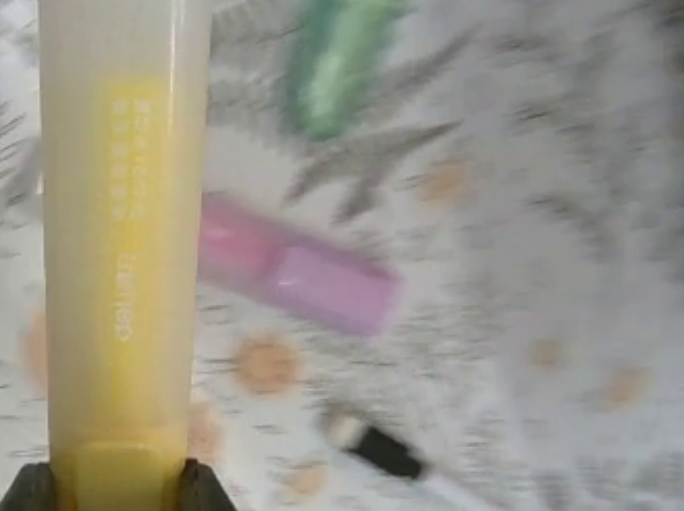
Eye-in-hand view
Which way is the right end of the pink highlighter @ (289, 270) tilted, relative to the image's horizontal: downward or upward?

Down

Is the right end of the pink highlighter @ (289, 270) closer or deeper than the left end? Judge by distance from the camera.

Deeper

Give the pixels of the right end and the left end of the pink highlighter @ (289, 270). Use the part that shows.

(390, 313) and (190, 228)

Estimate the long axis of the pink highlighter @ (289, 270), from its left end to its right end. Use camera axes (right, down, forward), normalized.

[0.81, 0.37, 0.45]

